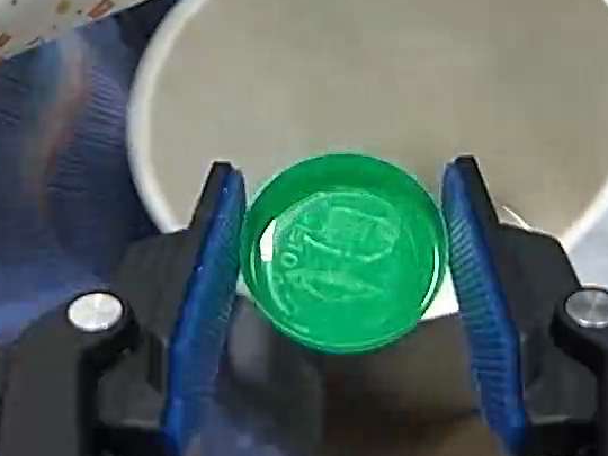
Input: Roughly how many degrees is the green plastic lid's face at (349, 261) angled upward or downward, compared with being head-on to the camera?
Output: 15 degrees up
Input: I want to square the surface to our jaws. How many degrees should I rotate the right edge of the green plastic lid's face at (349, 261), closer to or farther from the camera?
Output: turn it 4 degrees farther from the camera
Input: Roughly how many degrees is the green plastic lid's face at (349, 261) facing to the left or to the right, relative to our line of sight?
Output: 4 degrees left
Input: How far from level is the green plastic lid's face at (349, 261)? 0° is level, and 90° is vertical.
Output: 10 degrees
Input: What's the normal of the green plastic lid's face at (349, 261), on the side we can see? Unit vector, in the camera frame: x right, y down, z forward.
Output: (-0.12, -0.30, -0.95)
